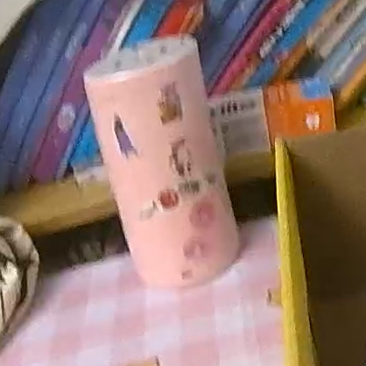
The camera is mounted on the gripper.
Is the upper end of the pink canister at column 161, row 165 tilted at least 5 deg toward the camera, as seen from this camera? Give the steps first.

Ends: upper column 132, row 46; lower column 199, row 283
Axis, lower to upper (right, down, forward): x=-0.28, y=-0.87, z=-0.40
Result: Yes

